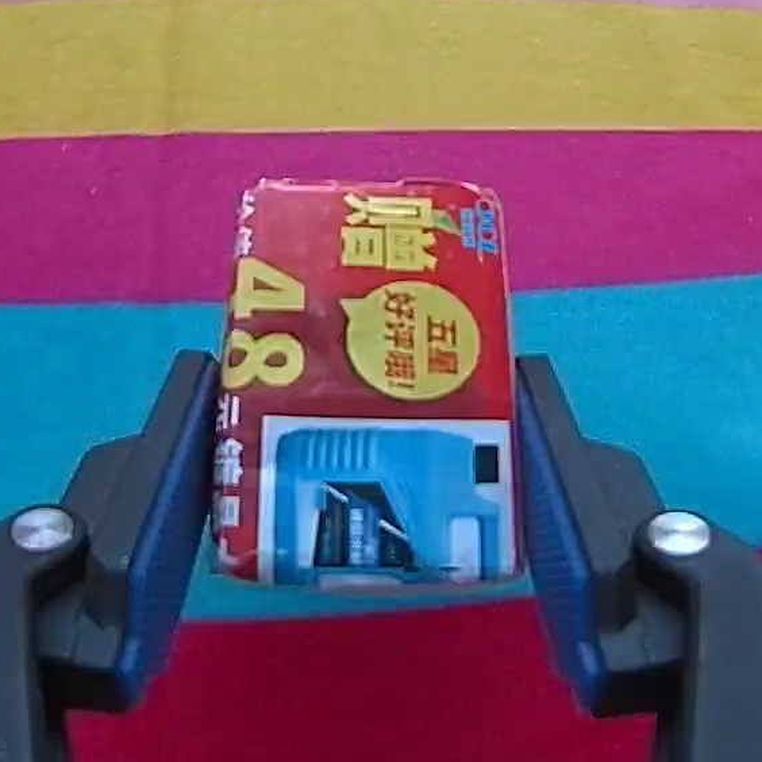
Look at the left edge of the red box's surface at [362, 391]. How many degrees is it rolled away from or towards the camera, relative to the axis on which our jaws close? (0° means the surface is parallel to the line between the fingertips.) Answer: 5 degrees towards the camera
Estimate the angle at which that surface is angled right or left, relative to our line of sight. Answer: 6 degrees right
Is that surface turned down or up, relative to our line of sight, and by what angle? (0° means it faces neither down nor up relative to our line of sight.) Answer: 14 degrees up
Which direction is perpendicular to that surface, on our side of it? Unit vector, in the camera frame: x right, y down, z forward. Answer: (0.12, -0.26, -0.96)
